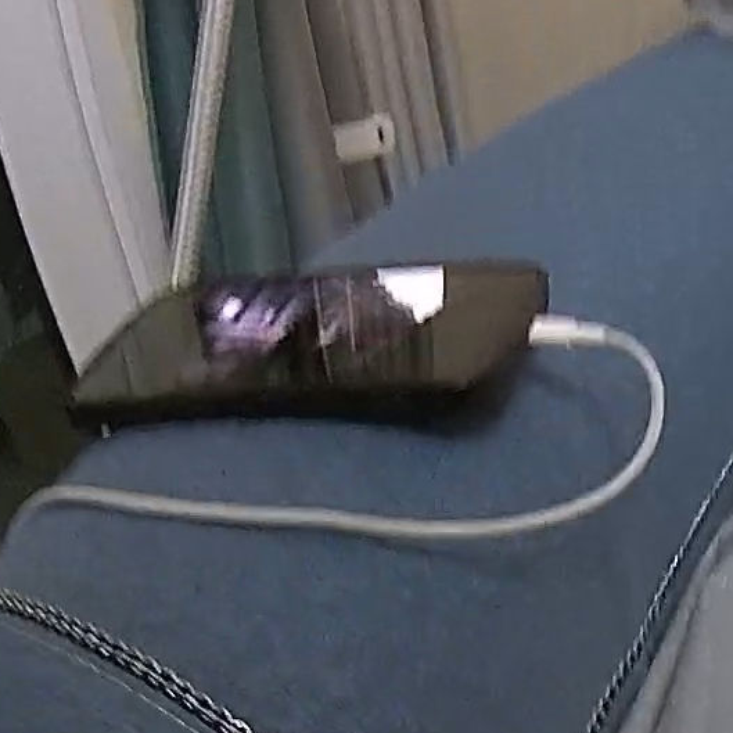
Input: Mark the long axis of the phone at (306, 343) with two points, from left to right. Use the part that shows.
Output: (69, 380) and (549, 322)
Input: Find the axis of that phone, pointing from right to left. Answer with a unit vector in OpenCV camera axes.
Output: x=-0.95, y=0.05, z=0.32
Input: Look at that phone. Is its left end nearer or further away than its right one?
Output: Further away.
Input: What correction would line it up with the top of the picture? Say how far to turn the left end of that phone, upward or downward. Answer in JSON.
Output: {"turn": "up", "degrees": 7}
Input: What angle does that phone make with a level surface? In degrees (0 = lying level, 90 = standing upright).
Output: 5 degrees.
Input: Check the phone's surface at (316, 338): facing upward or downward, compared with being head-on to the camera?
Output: Up.
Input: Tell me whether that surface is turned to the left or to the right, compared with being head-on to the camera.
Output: Left.
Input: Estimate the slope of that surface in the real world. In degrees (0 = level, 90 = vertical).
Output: 5 degrees.
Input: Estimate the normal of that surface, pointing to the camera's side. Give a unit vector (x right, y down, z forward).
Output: x=-0.21, y=-0.84, z=-0.49
